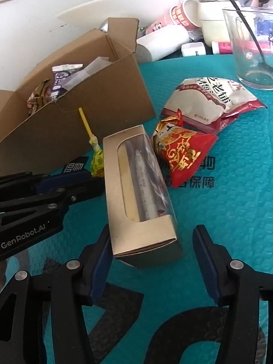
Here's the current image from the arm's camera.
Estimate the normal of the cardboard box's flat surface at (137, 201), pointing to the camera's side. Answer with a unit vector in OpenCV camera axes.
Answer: (-0.29, -0.54, -0.79)
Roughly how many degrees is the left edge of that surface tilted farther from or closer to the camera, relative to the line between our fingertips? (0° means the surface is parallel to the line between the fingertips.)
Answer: Farther by 12°.
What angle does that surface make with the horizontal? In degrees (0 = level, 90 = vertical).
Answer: 5°.
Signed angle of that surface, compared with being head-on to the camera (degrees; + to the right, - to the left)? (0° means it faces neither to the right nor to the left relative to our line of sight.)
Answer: -19
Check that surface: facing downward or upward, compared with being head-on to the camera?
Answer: Up.
